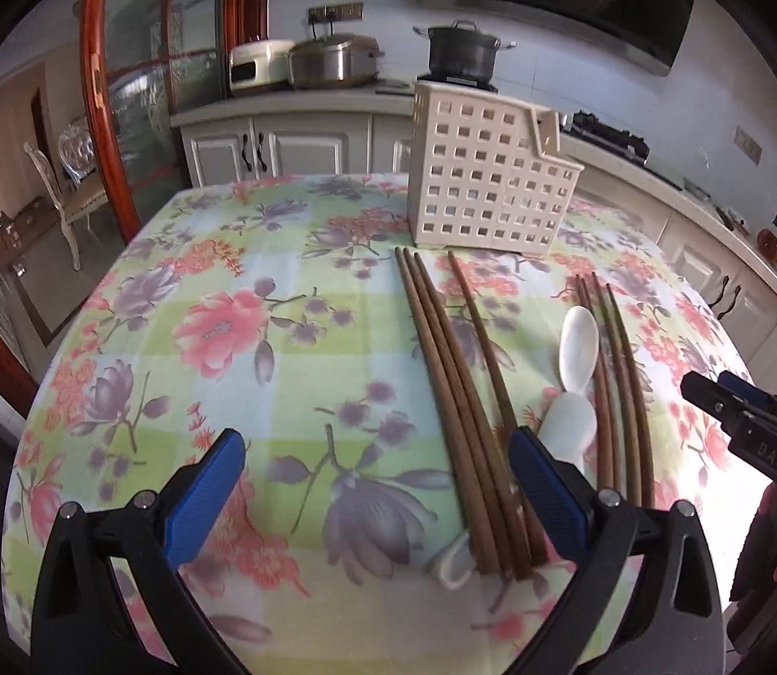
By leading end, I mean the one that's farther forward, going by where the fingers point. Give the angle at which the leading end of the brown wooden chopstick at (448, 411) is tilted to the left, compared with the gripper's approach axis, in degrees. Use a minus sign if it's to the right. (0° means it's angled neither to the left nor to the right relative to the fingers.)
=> 9
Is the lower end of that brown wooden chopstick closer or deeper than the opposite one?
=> Closer
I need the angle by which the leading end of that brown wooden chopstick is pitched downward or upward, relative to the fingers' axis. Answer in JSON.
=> {"direction": "up", "degrees": 34}
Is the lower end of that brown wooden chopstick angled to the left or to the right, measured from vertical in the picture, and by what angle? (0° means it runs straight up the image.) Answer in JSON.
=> {"direction": "right", "degrees": 16}
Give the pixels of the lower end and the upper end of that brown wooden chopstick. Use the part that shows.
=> (490, 574) and (396, 248)
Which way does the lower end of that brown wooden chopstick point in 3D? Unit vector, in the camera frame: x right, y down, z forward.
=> x=0.16, y=0.74, z=-0.65
